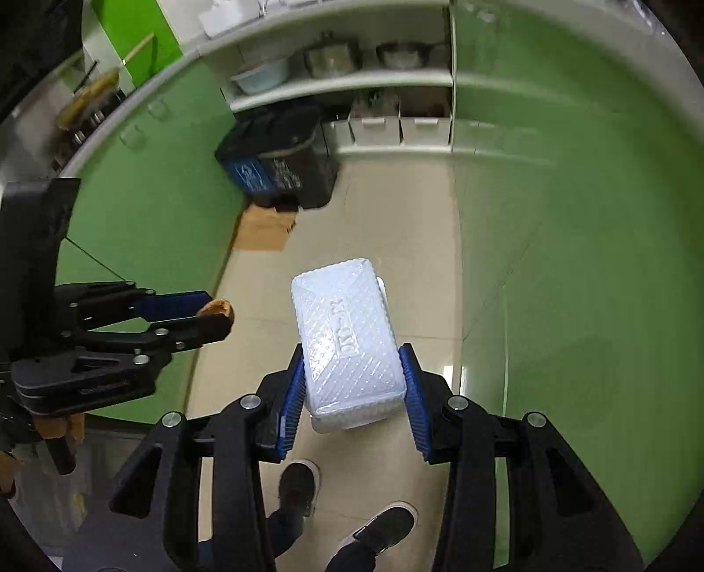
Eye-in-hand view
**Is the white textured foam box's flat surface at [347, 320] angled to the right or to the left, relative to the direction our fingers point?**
left

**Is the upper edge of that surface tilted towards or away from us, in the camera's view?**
away

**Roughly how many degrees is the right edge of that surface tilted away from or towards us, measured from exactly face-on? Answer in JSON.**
{"direction": "towards", "degrees": 7}

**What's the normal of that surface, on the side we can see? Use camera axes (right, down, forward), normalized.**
[-0.11, -0.48, -0.87]

